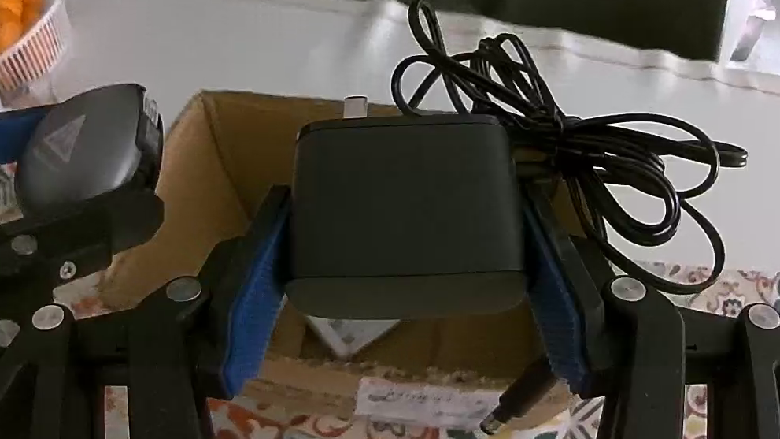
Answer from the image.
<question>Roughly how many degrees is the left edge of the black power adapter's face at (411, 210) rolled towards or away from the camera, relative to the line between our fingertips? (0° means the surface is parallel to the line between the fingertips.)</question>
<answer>5° away.</answer>
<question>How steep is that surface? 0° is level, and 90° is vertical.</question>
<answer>6°.</answer>
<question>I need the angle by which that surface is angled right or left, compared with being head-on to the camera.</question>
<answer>4° left.</answer>
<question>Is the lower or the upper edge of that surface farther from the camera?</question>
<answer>Upper.</answer>
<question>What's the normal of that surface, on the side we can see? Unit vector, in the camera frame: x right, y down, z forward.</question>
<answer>(-0.10, -0.46, -0.88)</answer>
